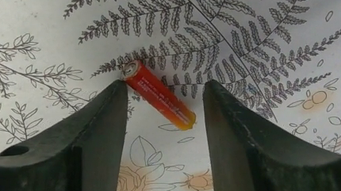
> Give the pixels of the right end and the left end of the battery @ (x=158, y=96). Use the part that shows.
(x=192, y=127) and (x=126, y=65)
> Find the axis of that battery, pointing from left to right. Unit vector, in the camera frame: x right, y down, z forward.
[0.69, 0.64, 0.33]
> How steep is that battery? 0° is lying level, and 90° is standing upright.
18 degrees
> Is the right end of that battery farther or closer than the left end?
farther
